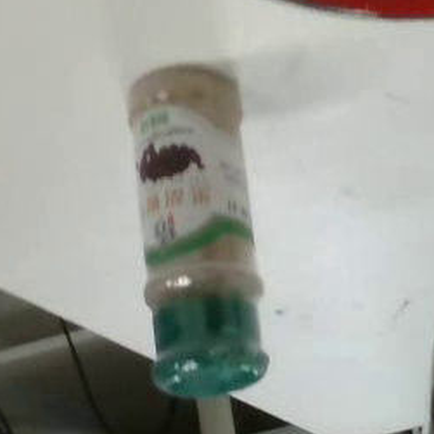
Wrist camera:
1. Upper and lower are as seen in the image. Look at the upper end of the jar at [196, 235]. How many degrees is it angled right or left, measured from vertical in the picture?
Left by 7°.
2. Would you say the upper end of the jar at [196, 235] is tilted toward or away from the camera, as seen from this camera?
Away from the camera.
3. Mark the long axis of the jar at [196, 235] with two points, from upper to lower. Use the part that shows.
[174, 66] and [216, 395]
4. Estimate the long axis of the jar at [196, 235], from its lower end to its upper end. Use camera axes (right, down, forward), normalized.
(-0.10, -0.90, 0.43)
